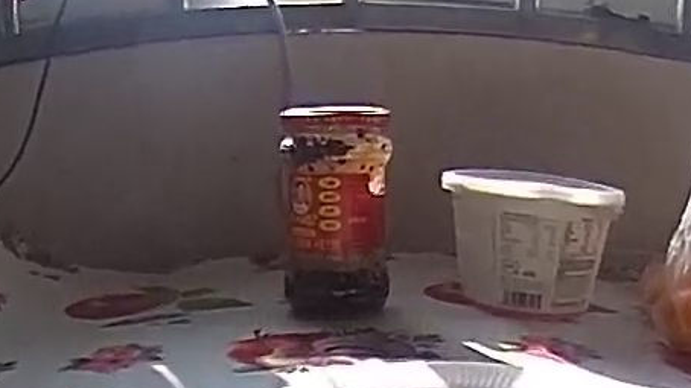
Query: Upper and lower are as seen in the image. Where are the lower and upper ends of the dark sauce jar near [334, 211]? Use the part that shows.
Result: [334, 318] and [335, 105]
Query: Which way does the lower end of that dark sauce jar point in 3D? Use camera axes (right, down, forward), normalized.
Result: x=-0.01, y=0.99, z=0.14
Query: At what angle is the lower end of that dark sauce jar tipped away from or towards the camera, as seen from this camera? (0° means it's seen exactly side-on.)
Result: away from the camera by 9°
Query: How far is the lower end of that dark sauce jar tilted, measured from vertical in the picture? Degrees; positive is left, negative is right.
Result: 0
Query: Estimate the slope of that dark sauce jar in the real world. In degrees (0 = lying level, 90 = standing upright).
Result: 89°
